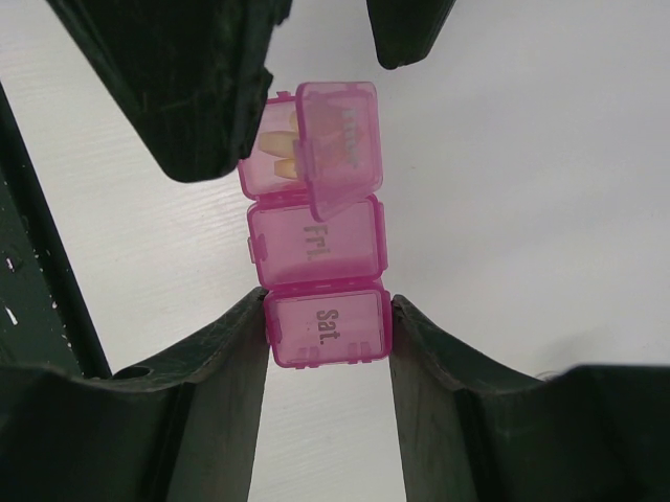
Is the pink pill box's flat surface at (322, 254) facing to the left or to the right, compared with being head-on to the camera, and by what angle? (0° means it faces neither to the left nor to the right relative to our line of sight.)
2 degrees left
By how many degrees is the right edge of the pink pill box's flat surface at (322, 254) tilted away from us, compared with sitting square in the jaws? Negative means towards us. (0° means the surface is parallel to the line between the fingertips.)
0
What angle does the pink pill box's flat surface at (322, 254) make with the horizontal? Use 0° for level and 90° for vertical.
12 degrees
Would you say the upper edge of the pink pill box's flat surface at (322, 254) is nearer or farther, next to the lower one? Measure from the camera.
Nearer
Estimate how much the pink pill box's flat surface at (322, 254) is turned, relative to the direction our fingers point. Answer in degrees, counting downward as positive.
-30
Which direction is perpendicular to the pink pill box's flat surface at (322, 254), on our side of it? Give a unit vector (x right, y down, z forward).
[0.00, 0.34, -0.94]
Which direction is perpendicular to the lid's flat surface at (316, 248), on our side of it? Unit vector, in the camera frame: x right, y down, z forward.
[0.03, 0.36, -0.93]
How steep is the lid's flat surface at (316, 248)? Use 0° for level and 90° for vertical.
13 degrees
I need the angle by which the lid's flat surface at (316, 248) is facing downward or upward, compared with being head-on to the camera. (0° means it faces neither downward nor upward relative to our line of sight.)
21 degrees down
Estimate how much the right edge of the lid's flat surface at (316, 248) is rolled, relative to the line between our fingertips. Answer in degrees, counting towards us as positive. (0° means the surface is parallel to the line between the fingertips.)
-2
